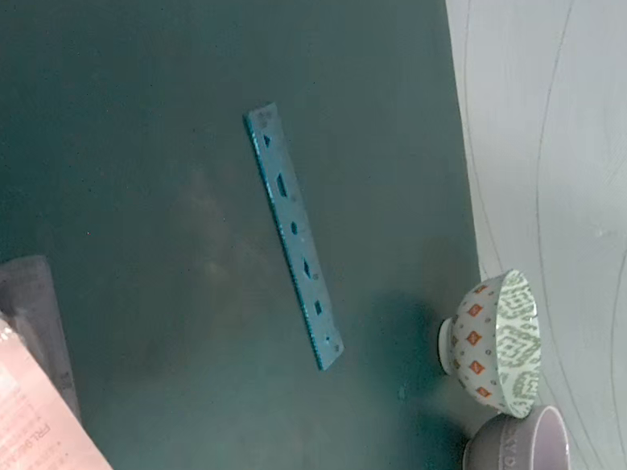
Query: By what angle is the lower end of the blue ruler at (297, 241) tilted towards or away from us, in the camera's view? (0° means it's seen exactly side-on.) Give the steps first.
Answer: Ends: lower (333, 366); upper (258, 108)
Axis, upper to lower (right, down, forward): (0.31, 0.94, 0.17)
Result: 10 degrees away
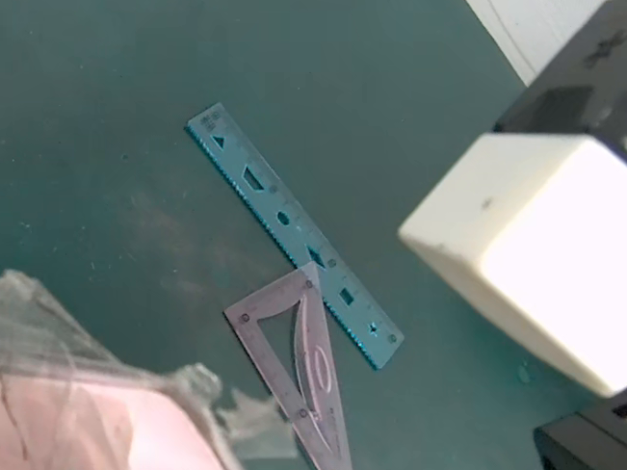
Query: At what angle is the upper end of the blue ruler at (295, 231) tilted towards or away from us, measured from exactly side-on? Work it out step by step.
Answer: Ends: upper (200, 110); lower (394, 357)
Axis, lower to upper (right, down, forward): (-0.63, -0.78, -0.03)
Result: 1 degree towards
